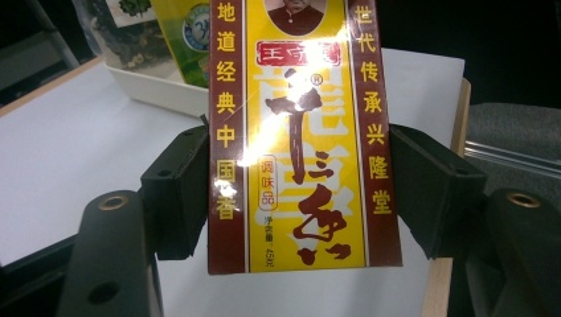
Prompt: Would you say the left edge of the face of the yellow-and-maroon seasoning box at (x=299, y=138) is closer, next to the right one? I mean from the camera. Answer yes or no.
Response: yes

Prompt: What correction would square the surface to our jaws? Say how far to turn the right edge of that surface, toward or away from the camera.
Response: turn it 5° toward the camera

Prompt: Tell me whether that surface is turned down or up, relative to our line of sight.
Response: up

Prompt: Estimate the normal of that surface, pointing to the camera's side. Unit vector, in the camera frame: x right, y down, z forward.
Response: x=0.09, y=-0.18, z=-0.98

